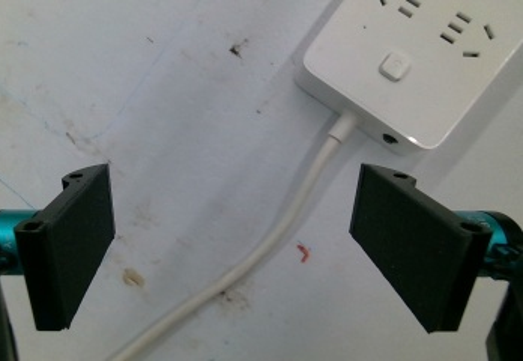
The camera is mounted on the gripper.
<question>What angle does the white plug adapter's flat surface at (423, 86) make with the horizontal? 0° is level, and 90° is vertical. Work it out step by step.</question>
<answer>Normal (right, down, forward): (0.06, -0.04, -1.00)
Up: (0.05, -0.04, -1.00)
Result: 1 degree</answer>
